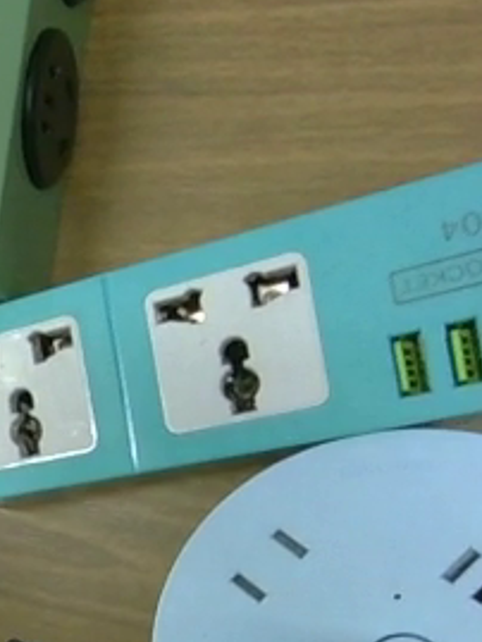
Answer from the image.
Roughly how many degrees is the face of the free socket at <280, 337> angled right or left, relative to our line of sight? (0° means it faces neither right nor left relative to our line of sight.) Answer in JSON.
{"direction": "left", "degrees": 5}

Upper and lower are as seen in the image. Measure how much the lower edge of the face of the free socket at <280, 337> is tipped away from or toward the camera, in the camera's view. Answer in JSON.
{"direction": "toward", "degrees": 7}

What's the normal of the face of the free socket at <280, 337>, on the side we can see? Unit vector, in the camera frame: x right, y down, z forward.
(-0.13, -0.14, -0.98)

